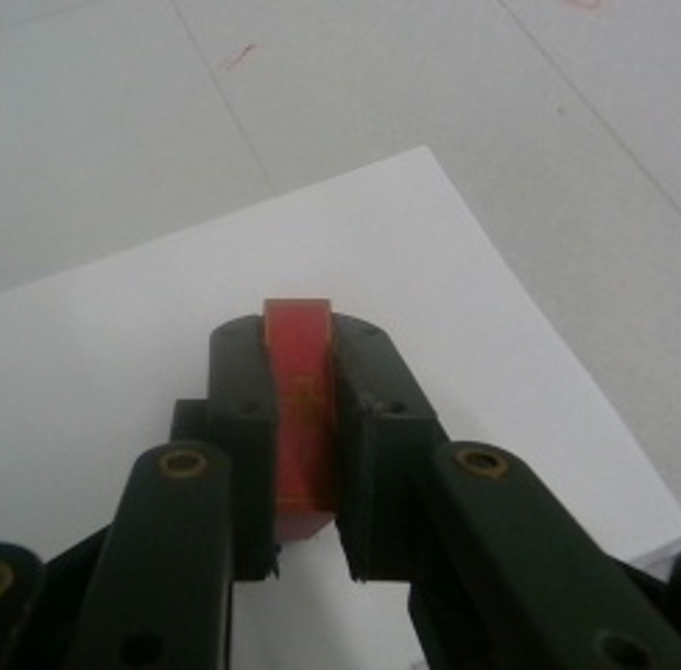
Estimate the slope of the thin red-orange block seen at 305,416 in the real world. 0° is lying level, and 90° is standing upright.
0 degrees.

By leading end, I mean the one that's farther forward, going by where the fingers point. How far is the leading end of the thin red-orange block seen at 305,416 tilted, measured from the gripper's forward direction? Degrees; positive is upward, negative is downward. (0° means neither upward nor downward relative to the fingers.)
48

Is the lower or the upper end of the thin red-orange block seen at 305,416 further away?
The upper end.

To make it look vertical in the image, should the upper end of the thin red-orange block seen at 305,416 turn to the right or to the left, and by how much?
Turn it to the right by 2 degrees.

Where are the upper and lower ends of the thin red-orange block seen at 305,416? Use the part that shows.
301,299 and 308,540

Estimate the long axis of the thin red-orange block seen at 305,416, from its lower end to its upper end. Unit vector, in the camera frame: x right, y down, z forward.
(-0.05, -0.91, 0.41)

